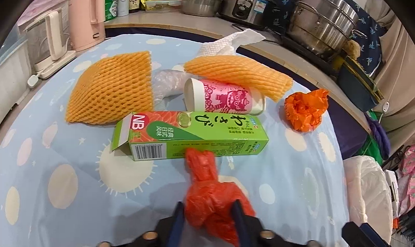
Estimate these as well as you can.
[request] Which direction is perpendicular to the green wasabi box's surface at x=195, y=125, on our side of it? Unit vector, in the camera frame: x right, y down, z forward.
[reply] (0.23, -0.65, -0.73)
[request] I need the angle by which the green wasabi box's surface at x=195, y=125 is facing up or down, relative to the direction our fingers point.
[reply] 43° up.
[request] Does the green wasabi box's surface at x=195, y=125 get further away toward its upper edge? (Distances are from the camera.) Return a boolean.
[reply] True
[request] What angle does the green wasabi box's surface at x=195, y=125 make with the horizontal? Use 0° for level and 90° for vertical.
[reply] 1°.
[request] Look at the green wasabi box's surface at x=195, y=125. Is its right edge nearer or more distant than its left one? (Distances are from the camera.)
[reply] More distant.
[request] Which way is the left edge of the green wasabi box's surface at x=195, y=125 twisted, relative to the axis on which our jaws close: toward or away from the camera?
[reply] Toward the camera.
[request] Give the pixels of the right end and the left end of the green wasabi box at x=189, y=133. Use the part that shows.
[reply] x=268, y=136 and x=111, y=136
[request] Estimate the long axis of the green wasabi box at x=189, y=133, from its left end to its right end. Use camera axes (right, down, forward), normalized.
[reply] (0.96, 0.03, 0.27)
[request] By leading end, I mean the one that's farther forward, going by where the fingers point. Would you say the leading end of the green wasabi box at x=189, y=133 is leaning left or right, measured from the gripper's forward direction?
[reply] Right.
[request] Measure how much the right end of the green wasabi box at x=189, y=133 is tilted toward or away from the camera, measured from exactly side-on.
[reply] 12° away from the camera.
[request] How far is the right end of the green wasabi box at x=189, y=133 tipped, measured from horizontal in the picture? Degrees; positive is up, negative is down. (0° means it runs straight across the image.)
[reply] 0
